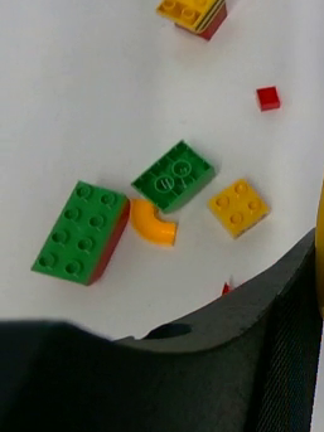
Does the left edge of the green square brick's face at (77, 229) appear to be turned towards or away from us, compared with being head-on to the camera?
away
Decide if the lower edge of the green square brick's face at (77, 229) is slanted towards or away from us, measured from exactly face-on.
towards
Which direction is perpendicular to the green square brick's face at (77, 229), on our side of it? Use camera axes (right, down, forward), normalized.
(-0.12, -0.23, -0.97)
